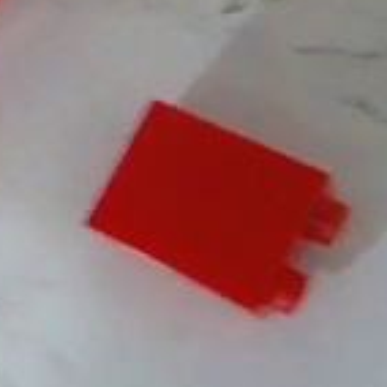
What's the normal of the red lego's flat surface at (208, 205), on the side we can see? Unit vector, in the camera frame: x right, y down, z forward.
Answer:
[-0.14, -0.20, -0.97]
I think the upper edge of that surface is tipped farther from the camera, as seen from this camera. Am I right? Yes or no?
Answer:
Yes.
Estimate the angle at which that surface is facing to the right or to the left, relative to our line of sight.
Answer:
Left by 7°.
